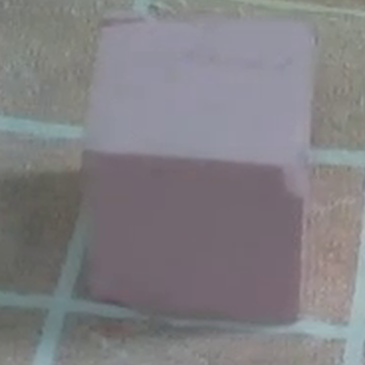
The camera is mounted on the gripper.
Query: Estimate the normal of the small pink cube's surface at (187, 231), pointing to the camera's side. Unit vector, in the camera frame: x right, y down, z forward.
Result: (-0.17, 0.68, -0.72)
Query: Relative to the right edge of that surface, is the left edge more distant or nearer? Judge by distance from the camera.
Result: more distant
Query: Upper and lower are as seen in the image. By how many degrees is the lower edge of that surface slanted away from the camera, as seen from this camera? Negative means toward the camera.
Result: 45
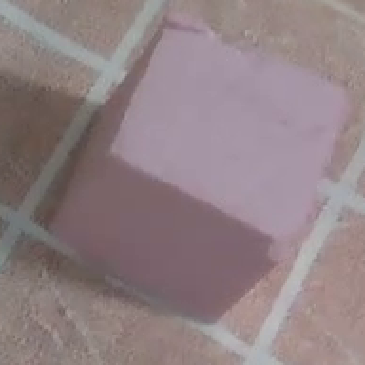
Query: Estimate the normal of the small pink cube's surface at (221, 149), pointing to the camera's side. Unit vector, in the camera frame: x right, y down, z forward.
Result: (0.36, -0.47, -0.81)
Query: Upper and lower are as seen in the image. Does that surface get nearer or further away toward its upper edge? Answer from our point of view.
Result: further away
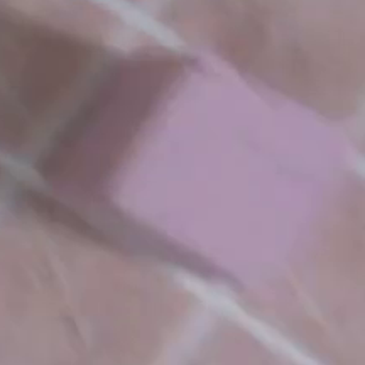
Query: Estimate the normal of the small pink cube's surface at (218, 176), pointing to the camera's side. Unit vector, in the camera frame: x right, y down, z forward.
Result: (0.37, 0.06, -0.93)
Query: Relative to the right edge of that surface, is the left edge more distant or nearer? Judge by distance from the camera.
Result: nearer
